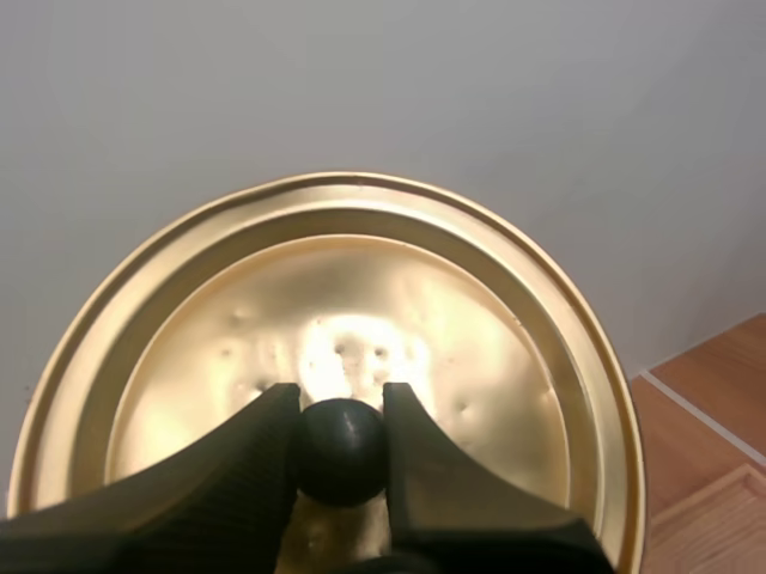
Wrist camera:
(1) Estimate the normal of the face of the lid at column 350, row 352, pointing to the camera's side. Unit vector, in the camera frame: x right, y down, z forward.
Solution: (0.04, -0.24, -0.97)
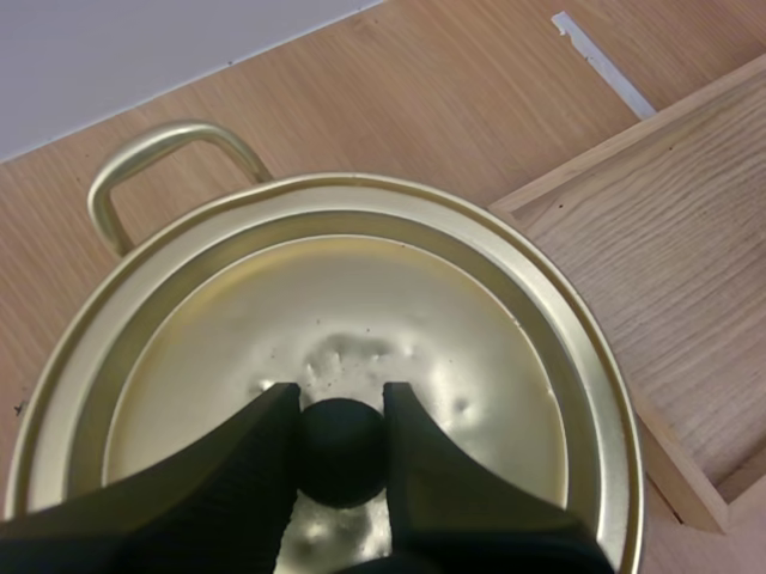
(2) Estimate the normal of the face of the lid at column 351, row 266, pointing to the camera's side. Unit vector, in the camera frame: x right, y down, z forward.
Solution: (0.05, -0.34, -0.94)
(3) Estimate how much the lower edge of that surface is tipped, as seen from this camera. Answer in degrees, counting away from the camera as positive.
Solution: -23
